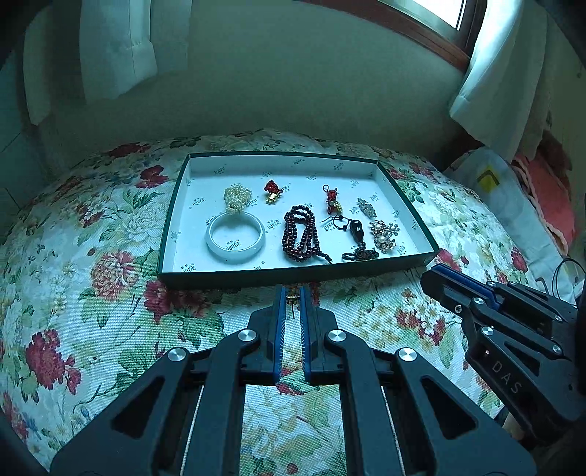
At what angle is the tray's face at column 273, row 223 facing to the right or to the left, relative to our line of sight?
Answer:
7° right
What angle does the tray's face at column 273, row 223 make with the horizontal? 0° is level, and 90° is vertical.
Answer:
0°
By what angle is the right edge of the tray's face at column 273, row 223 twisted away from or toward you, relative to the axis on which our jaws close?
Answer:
8° away
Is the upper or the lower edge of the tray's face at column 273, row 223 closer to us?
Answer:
Lower
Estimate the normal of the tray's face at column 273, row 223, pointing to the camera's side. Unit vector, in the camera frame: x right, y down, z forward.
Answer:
x=0.16, y=-0.64, z=-0.76
